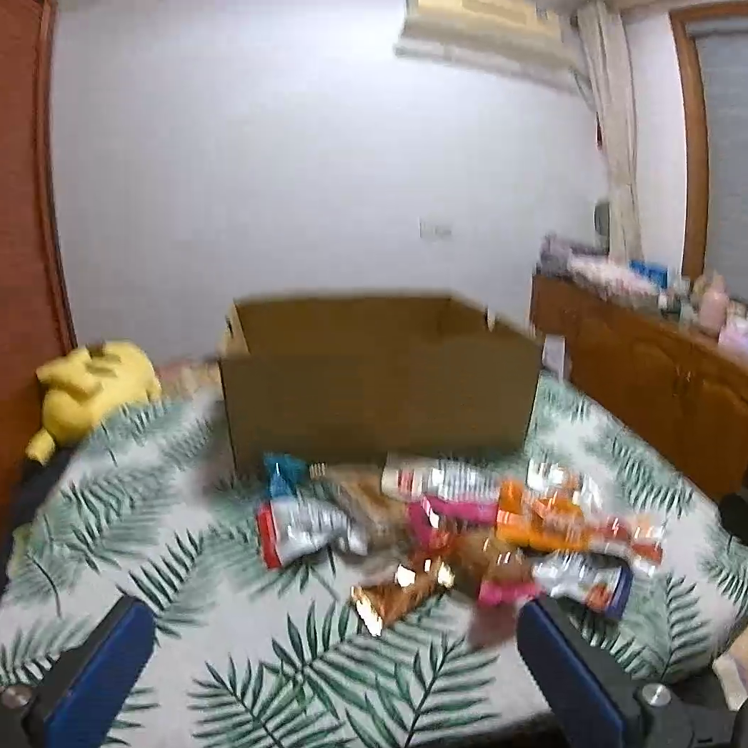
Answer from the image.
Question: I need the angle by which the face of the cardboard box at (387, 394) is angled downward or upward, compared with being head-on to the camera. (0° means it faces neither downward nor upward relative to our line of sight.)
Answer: 27° down

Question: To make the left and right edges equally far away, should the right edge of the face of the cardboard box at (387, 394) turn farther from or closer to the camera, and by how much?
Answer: turn it 18° closer to the camera

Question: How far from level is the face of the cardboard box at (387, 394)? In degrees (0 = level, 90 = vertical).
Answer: 87°

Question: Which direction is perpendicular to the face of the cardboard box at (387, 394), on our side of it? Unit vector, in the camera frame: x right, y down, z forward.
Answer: (0.26, 0.39, -0.88)

